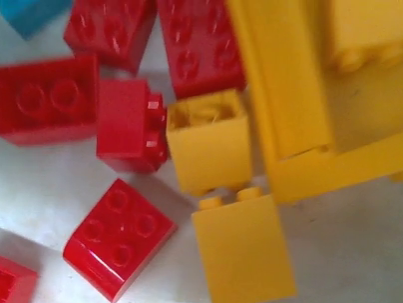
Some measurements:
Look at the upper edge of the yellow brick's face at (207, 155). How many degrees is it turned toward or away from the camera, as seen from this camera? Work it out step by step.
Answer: Normal (right, down, forward): x=0.07, y=0.43, z=-0.90
Result: toward the camera by 26 degrees
